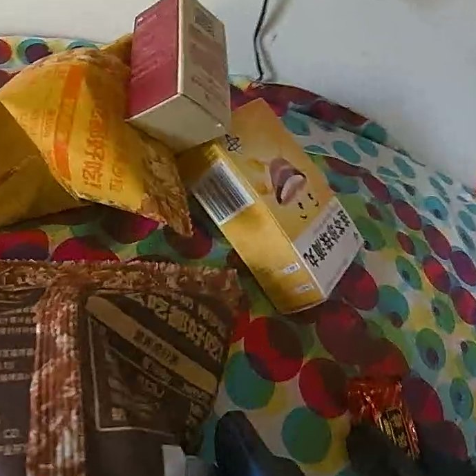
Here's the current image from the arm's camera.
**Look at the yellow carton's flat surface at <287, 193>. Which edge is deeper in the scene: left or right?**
Right.

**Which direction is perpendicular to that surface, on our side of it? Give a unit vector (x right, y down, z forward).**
x=0.58, y=-0.36, z=-0.73

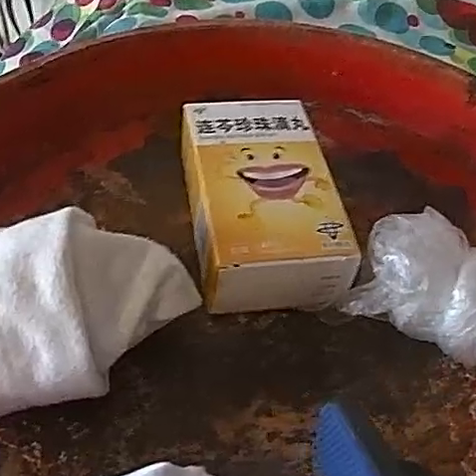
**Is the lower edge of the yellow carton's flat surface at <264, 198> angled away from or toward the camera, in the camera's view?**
Toward.

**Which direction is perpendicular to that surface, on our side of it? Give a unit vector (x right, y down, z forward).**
x=0.11, y=-0.63, z=-0.77

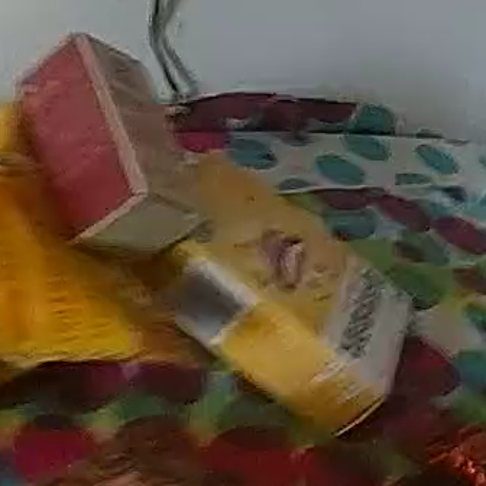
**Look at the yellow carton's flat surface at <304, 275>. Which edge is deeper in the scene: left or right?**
Right.

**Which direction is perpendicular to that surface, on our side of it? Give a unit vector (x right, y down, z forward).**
x=0.50, y=-0.62, z=-0.60

